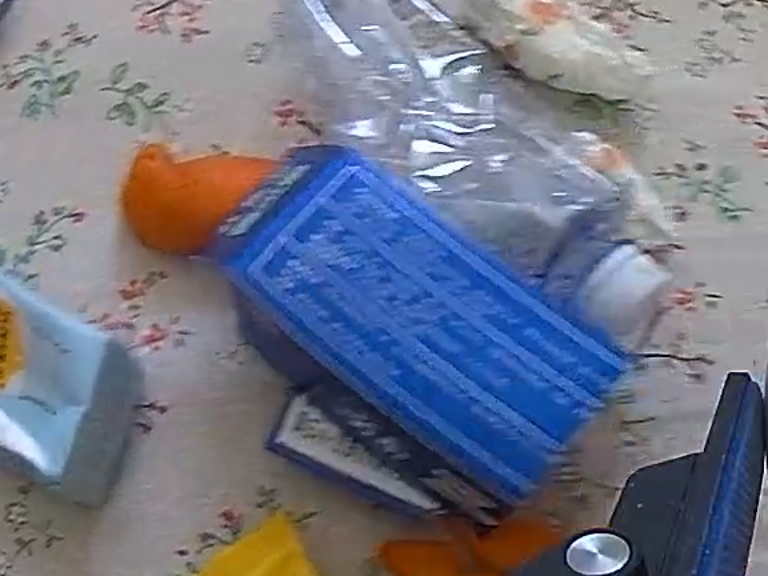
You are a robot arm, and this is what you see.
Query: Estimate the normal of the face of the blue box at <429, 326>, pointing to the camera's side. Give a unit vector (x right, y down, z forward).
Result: x=-0.02, y=-0.42, z=-0.91
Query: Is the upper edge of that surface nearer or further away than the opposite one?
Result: further away
